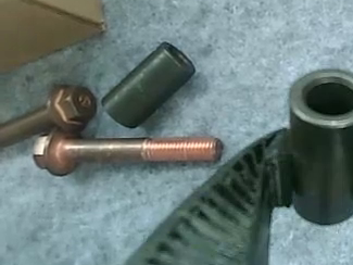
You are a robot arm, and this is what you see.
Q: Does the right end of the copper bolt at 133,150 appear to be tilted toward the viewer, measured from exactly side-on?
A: yes
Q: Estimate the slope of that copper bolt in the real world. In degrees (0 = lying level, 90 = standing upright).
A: 4 deg
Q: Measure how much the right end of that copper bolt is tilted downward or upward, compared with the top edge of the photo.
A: 1 deg upward
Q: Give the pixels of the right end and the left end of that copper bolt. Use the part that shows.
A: 221,149 and 33,152
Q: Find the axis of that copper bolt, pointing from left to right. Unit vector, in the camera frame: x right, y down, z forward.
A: x=0.90, y=0.01, z=-0.44
